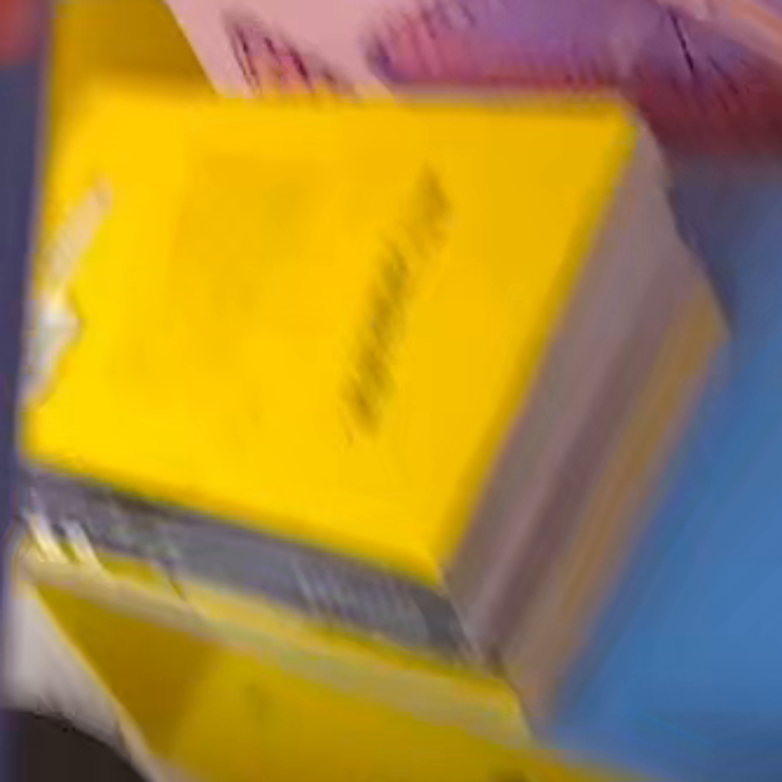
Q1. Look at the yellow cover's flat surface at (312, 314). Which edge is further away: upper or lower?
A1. Upper.

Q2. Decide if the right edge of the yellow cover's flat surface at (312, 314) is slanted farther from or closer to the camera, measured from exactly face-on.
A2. Closer.

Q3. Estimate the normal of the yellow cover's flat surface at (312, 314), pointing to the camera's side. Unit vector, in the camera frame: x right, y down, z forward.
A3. (-0.39, -0.57, -0.72)

